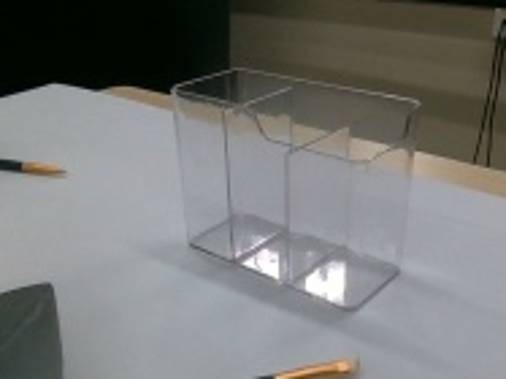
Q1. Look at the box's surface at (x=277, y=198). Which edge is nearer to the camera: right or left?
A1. Right.

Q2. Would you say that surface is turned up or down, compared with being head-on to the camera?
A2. Down.

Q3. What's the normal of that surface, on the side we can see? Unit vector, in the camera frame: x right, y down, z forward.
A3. [-0.65, 0.35, -0.68]

